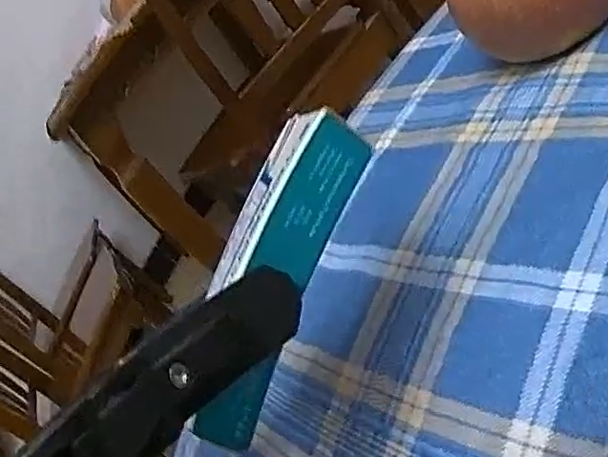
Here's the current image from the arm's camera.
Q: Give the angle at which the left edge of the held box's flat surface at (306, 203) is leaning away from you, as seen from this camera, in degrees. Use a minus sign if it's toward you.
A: -7
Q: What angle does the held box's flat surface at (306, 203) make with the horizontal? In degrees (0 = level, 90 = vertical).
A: 72 deg
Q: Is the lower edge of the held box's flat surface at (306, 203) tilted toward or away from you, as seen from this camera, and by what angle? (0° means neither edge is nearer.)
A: 0 deg
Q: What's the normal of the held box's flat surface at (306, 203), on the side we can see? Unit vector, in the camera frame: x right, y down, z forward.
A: x=0.11, y=0.03, z=-0.99
